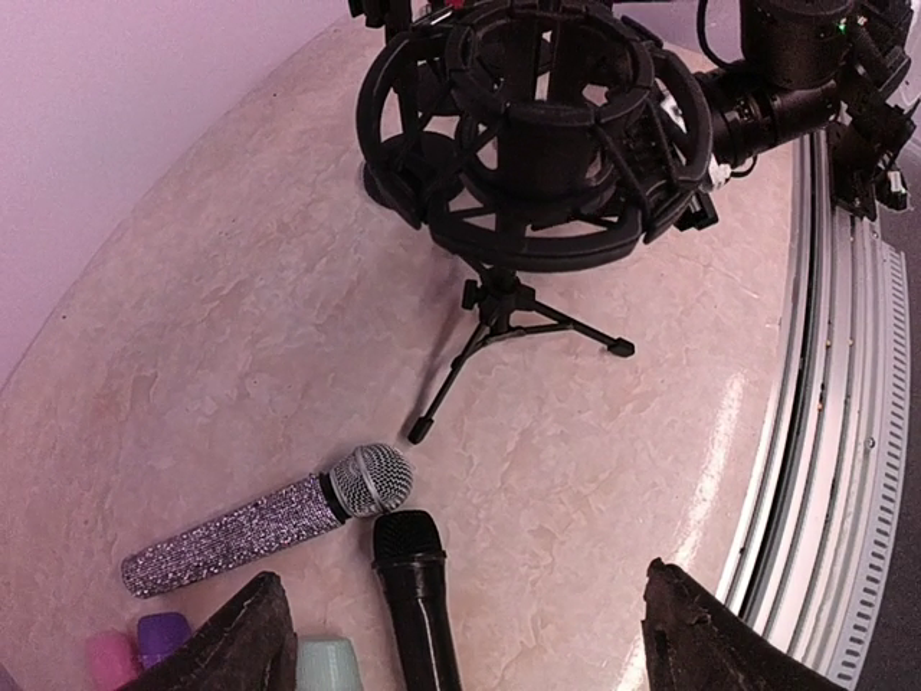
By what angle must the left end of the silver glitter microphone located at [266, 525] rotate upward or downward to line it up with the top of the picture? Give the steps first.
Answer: Ends: left [123, 582]; right [408, 464]
Result: turn it 23 degrees up
